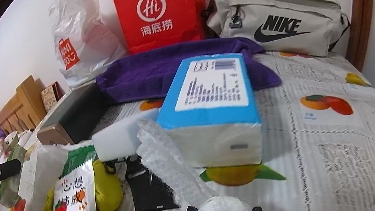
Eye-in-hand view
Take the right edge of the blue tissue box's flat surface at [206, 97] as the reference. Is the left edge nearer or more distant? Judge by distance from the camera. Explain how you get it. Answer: Normal (right, down, forward): (-0.21, -0.80, -0.56)
Result: More distant
